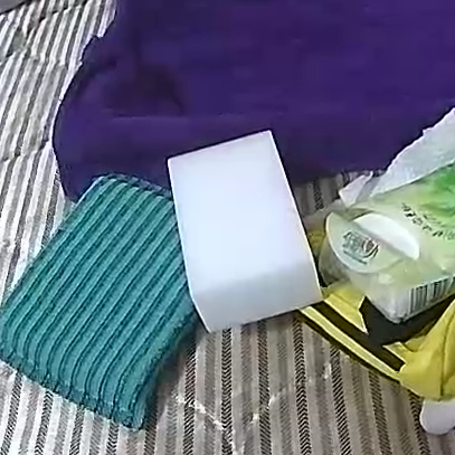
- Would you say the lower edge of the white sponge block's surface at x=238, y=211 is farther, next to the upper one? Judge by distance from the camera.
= no
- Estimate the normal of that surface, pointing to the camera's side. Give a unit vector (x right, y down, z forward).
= (-0.17, -0.59, -0.79)
